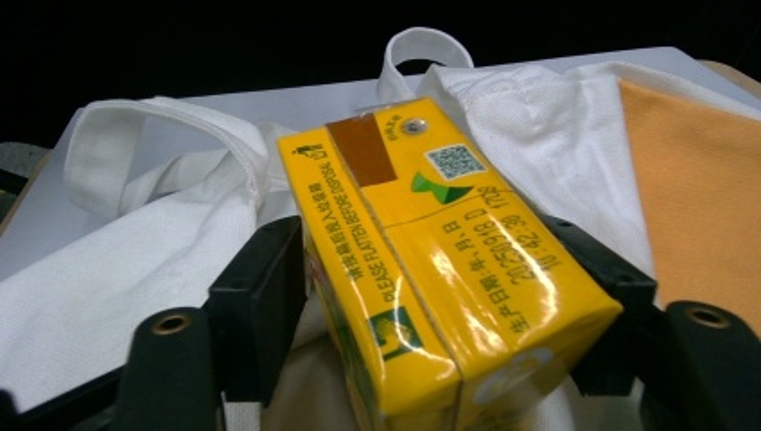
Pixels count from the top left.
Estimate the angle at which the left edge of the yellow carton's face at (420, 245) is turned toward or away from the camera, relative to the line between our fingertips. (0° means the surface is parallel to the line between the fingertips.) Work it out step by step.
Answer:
Normal (right, down, forward): x=-0.05, y=-0.64, z=-0.76
Line between the fingertips: x=1.00, y=0.01, z=0.01
Result: Away by 3 deg.
